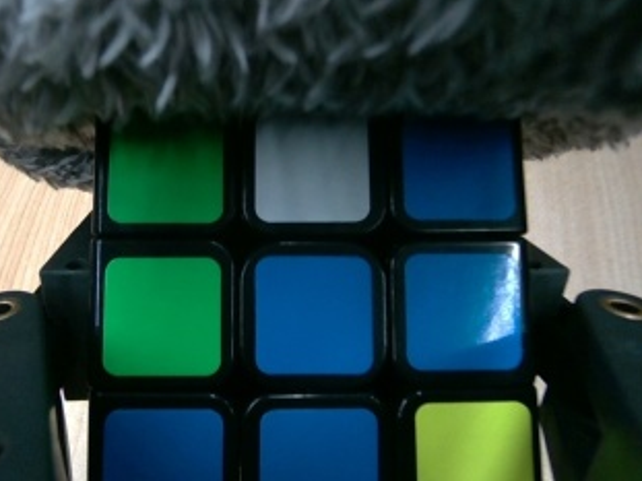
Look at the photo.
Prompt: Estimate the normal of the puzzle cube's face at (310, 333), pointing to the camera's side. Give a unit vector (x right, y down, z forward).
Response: (0.13, -0.04, -0.99)

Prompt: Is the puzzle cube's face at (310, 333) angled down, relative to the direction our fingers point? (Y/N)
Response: N

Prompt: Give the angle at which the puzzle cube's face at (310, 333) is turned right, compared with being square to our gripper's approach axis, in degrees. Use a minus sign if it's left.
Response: -2

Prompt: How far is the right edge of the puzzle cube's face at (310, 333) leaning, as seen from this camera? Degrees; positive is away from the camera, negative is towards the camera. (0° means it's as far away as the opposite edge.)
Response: 6

